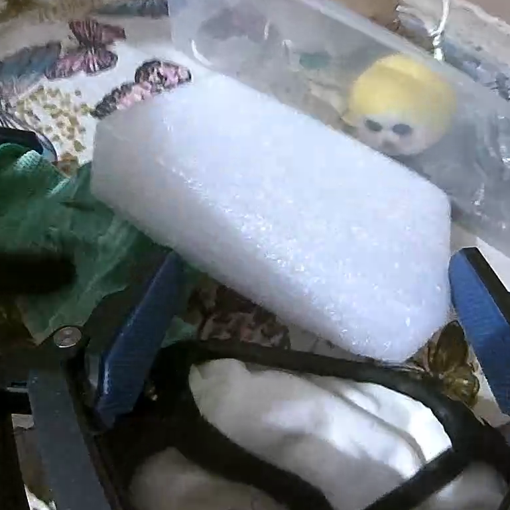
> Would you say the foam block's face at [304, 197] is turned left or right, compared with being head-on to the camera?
Right
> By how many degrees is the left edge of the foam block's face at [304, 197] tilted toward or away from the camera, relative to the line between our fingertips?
20° toward
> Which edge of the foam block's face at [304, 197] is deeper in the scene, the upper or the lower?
Upper
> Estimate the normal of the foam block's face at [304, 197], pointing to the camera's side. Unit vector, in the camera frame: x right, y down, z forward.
x=0.24, y=-0.58, z=-0.78
